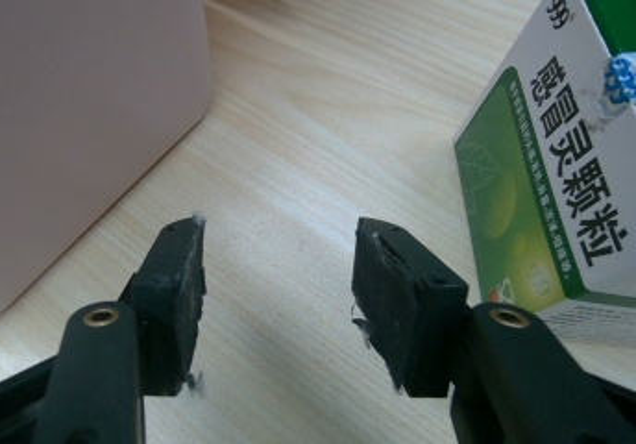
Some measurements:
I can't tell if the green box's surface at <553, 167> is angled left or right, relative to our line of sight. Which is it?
Left
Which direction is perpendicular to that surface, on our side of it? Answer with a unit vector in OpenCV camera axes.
[-0.99, -0.06, -0.11]
